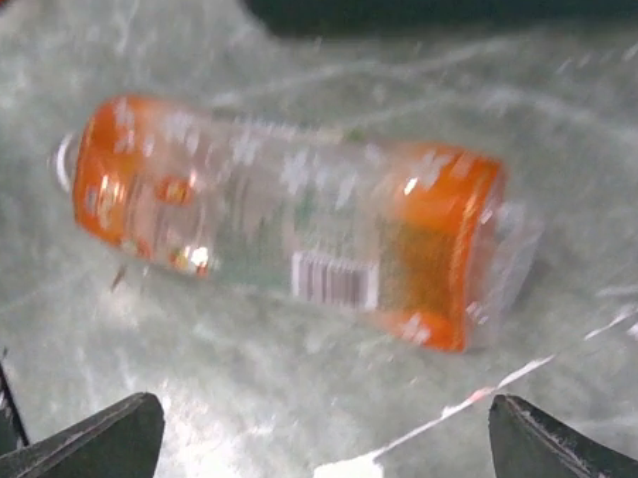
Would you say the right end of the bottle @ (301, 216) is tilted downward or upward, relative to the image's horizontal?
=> Downward.
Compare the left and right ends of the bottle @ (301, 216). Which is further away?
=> The left end.
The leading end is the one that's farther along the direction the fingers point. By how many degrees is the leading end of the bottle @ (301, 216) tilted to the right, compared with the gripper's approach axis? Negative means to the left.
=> -67
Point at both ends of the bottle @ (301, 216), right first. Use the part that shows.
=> (528, 272) and (54, 155)
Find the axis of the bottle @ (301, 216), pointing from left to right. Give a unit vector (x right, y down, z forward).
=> (0.90, 0.23, -0.36)
